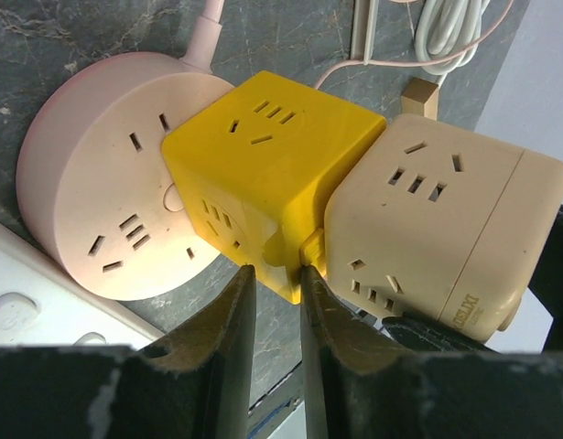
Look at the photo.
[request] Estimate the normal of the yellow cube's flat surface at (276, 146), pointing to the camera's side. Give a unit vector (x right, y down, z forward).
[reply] (-0.12, -0.59, -0.80)
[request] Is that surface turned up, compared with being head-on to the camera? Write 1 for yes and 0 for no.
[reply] 1
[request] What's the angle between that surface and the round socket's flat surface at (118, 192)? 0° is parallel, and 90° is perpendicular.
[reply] 86°.
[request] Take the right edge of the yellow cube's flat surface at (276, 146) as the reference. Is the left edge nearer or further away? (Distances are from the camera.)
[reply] Further away.
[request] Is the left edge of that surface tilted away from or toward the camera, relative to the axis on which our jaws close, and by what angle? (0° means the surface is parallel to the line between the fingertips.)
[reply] 7° away.
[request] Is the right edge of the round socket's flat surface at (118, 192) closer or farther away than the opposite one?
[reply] Farther away.
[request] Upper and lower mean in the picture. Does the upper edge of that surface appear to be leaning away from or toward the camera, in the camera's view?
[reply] Toward.
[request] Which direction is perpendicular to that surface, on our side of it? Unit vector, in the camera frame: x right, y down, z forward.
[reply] (0.75, 0.42, -0.51)
